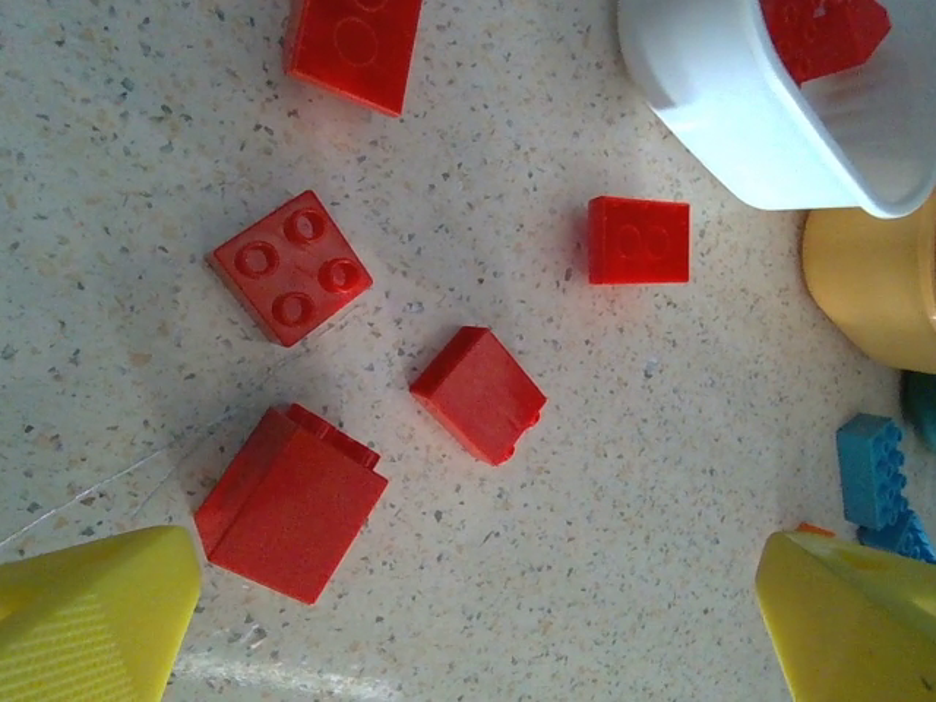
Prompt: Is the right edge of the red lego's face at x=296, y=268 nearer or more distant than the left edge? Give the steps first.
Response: Normal (right, down, forward): [0.52, 0.07, -0.85]
Result: more distant

